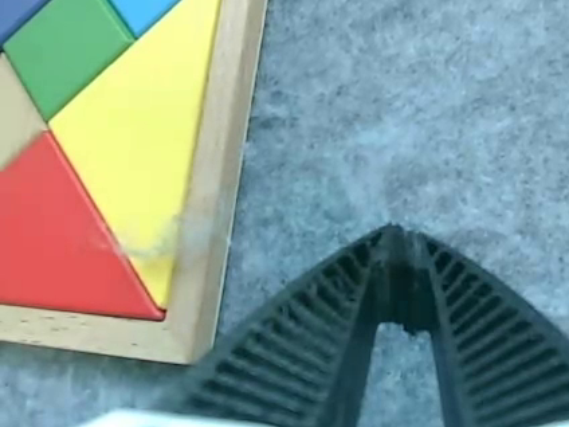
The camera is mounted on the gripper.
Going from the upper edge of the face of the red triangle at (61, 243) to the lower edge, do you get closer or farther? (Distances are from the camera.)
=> Closer
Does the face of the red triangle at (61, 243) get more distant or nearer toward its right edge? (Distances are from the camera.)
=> Nearer
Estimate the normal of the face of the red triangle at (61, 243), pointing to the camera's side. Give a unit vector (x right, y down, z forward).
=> x=-0.46, y=-0.13, z=-0.88
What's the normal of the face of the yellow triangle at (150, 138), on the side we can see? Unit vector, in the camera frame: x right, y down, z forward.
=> x=-0.44, y=-0.14, z=-0.89
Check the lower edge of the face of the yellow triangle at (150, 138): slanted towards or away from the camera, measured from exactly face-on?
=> Towards
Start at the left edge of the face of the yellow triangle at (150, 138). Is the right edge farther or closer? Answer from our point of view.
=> Closer
